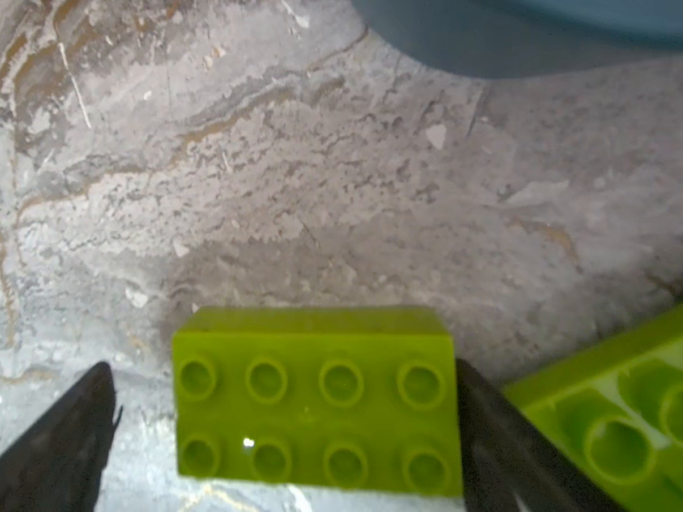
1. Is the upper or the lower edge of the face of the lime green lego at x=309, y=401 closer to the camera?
upper
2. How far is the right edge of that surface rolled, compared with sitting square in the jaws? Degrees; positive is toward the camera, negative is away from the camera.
9
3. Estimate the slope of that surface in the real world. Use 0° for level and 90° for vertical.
2°
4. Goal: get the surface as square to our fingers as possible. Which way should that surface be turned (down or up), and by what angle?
turn it 30° down
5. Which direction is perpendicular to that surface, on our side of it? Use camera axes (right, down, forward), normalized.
[0.02, 0.17, -0.99]
